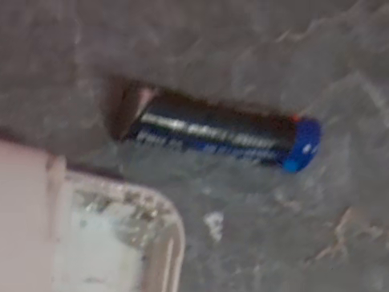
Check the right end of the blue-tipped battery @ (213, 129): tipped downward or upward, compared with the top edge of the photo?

Down.

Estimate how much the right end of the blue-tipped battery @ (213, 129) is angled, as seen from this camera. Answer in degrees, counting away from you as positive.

30

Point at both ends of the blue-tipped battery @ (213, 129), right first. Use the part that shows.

(317, 148) and (118, 111)

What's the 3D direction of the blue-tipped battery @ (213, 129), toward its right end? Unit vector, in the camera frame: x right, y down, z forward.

(0.86, 0.21, 0.47)

